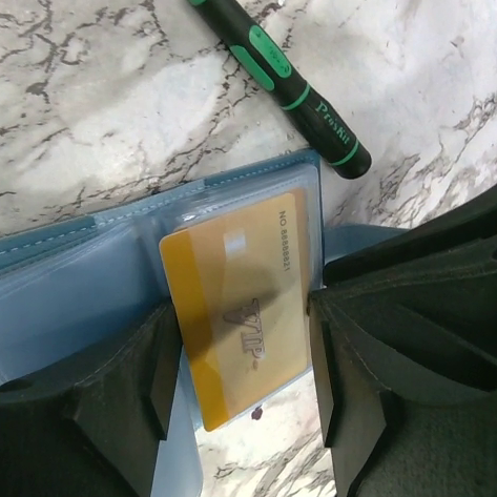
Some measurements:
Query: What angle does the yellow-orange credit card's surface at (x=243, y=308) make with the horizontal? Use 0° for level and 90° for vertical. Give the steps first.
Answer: Normal (right, down, forward): [0.56, 0.28, -0.78]
Up: [0.62, 0.28, -0.73]
Result: 4 deg
